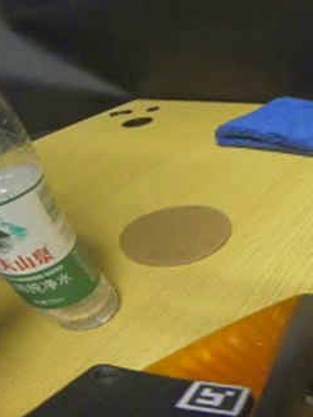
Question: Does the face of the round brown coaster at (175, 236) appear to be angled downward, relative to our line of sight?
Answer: nope

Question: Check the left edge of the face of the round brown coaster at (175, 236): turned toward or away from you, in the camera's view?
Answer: away

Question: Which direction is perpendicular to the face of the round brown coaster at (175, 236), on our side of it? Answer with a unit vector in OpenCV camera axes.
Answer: (-0.26, -0.82, -0.50)

